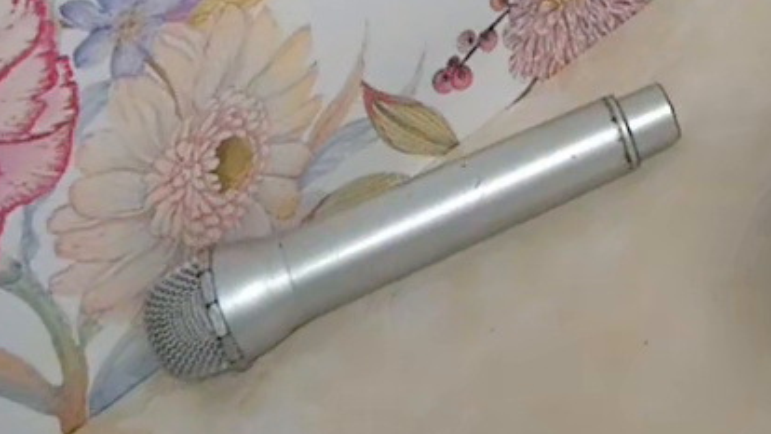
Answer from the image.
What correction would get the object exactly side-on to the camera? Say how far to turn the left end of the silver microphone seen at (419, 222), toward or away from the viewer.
turn it 5° toward the viewer
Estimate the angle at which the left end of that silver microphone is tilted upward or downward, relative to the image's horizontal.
25° down
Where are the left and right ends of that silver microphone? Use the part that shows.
(151, 347) and (671, 105)
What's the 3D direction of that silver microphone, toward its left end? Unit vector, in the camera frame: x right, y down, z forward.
x=-0.92, y=0.38, z=0.10
